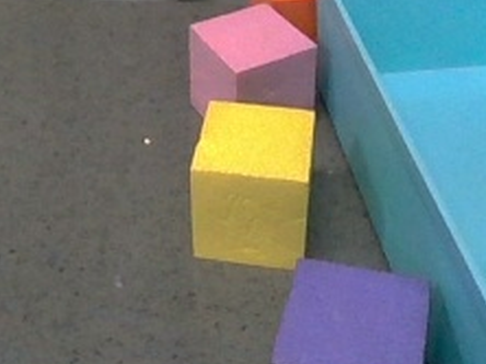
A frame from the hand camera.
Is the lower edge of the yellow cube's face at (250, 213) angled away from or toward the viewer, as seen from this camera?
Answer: away
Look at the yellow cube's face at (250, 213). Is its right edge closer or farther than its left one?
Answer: closer
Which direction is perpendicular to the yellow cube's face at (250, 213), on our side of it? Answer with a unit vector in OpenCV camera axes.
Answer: x=-0.17, y=0.68, z=-0.71
